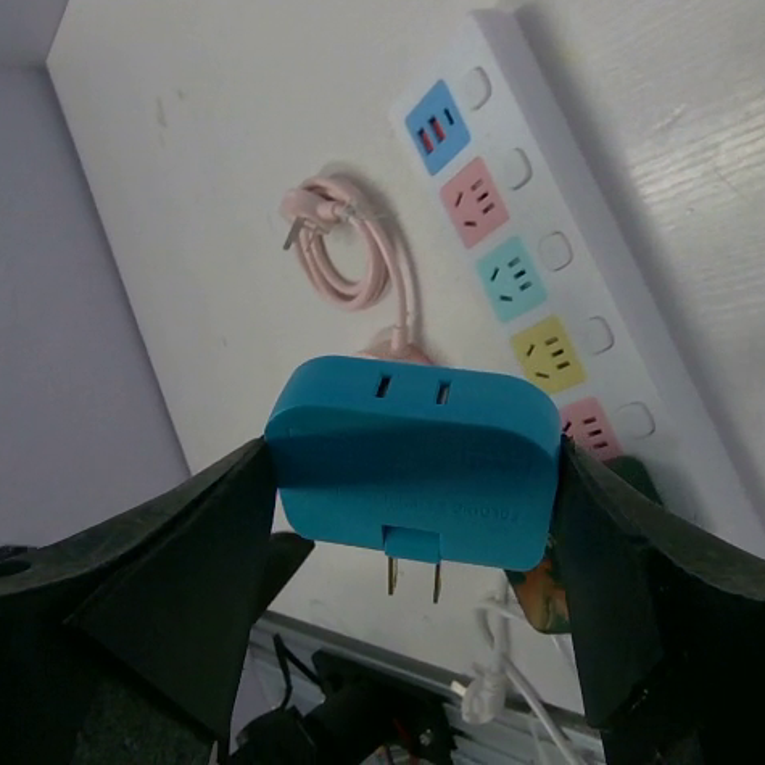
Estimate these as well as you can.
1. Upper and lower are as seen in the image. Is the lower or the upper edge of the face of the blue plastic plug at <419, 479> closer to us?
Upper.
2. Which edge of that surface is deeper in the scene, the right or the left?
Left.
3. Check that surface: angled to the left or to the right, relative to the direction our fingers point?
Left.
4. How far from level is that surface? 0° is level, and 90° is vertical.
37 degrees.
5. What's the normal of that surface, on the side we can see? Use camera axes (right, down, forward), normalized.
(-0.24, 0.63, -0.74)
